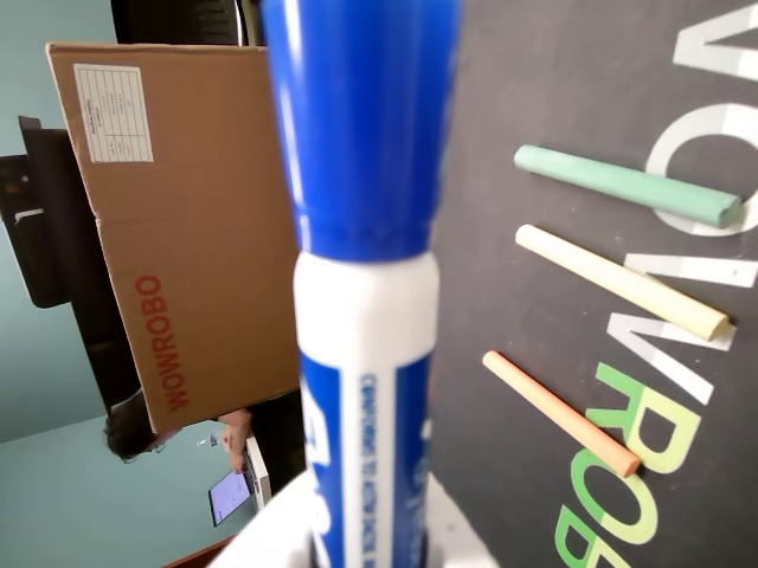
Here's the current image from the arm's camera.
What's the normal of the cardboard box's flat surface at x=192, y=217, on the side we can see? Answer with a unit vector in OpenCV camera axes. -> x=0.42, y=0.37, z=-0.83
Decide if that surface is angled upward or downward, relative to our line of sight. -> downward
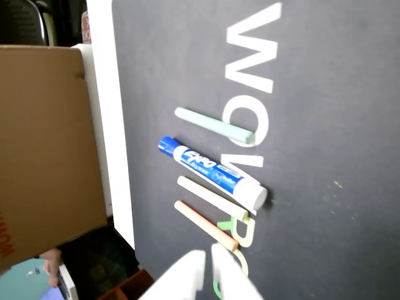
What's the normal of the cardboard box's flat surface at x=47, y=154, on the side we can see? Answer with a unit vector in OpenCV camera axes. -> x=0.65, y=0.28, z=-0.71
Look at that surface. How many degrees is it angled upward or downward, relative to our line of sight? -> 17 degrees downward
